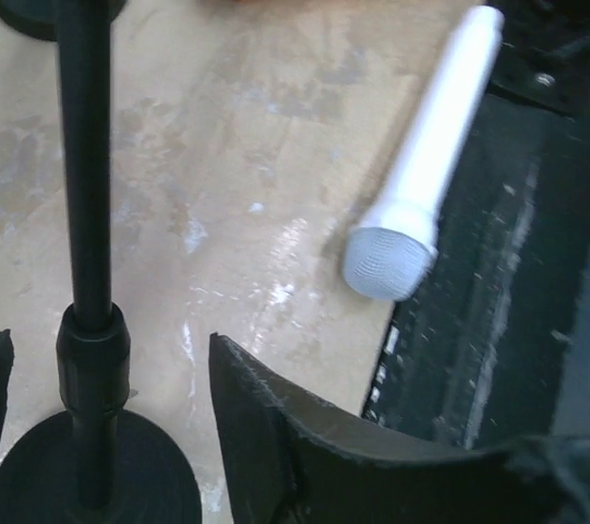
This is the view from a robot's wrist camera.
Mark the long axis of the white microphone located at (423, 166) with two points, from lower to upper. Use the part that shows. (371, 297) and (488, 6)
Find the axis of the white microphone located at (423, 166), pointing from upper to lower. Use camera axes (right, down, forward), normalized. [-0.37, 0.81, -0.46]
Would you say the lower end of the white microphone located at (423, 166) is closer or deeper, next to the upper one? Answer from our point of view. Closer.
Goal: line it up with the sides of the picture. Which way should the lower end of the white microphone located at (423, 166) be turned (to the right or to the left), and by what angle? Turn it 22° right.
